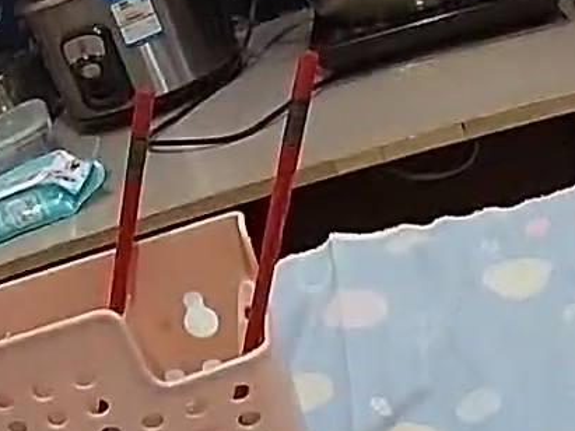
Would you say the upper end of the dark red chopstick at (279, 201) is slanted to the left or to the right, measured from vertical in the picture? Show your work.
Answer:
Ends: upper (309, 50); lower (249, 353)
Result: Right.
